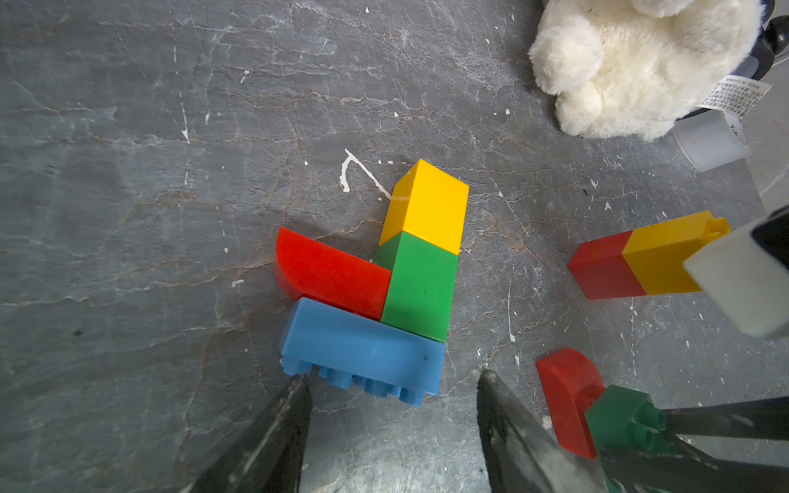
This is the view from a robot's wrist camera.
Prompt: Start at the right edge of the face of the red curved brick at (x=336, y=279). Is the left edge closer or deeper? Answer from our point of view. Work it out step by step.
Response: Normal (right, down, forward): [0.42, -0.22, -0.88]
Result: Closer

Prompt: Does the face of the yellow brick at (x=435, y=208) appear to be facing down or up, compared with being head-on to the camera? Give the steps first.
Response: Normal (right, down, forward): [0.40, -0.22, -0.89]
Result: Up

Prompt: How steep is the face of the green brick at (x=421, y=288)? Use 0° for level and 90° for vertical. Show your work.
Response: Normal (right, down, forward): [0.41, -0.23, -0.88]
Up: [0.42, -0.24, -0.88]
Result: 0°

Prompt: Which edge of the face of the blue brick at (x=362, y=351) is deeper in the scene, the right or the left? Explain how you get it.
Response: Normal (right, down, forward): [0.40, -0.20, -0.89]
Result: The right edge

